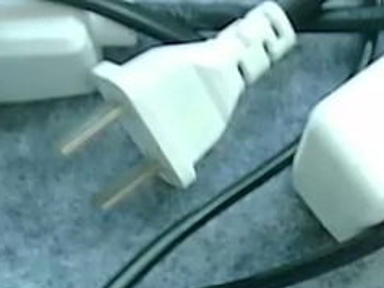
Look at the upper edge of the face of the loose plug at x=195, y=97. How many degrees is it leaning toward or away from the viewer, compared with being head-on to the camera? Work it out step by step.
Normal (right, down, forward): x=0.40, y=-0.05, z=-0.91
Result: 6 degrees away from the viewer
